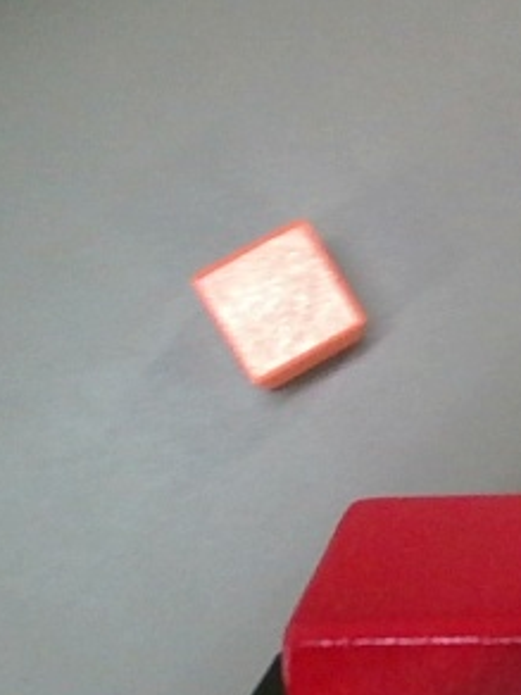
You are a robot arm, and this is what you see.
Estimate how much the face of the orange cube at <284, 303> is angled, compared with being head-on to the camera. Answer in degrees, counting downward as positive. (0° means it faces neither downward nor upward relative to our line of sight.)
-6

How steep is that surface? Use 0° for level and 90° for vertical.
4 deg

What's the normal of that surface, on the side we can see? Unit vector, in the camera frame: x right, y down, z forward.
[-0.13, -0.07, -0.99]

